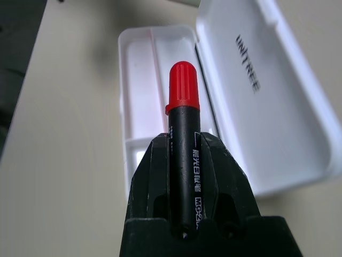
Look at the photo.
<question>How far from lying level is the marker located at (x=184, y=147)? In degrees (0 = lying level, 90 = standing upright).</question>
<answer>1°.</answer>
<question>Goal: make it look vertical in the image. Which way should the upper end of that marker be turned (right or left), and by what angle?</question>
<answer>Turn it 1° right.</answer>
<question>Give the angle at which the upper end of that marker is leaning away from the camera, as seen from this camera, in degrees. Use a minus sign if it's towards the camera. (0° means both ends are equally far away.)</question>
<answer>23</answer>
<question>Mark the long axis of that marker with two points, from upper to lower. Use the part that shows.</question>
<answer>(x=183, y=61) and (x=186, y=239)</answer>
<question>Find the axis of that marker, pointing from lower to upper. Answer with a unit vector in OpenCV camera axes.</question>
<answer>[0.01, -0.91, 0.42]</answer>
